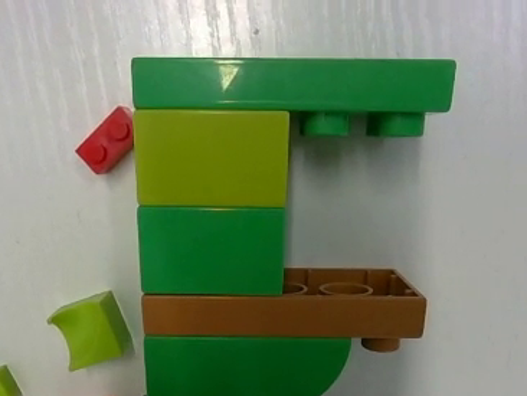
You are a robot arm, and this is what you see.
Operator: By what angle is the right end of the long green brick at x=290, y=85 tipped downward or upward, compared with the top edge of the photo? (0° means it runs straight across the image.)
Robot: 0 deg
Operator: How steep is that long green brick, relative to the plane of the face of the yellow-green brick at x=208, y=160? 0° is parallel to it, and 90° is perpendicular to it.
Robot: 1 deg
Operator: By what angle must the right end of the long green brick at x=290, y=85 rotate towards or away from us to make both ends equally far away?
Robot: Turn it 3 deg towards us
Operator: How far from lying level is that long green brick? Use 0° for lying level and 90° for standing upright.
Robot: 0 deg
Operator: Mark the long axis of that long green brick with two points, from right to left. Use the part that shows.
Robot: x=453, y=87 and x=133, y=84
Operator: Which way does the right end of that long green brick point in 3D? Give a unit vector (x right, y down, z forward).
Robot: x=1.00, y=0.02, z=0.00
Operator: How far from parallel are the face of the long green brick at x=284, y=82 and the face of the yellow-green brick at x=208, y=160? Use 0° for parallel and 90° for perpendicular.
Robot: 2 deg
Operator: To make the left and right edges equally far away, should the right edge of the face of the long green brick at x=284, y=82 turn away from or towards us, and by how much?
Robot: Turn it 2 deg towards us
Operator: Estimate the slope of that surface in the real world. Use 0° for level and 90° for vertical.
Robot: 1 deg
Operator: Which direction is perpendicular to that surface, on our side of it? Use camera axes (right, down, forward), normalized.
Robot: x=0.00, y=0.06, z=-1.00
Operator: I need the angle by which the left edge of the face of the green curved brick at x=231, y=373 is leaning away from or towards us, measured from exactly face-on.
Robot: 4 deg away
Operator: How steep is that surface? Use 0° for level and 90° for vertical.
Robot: 4 deg
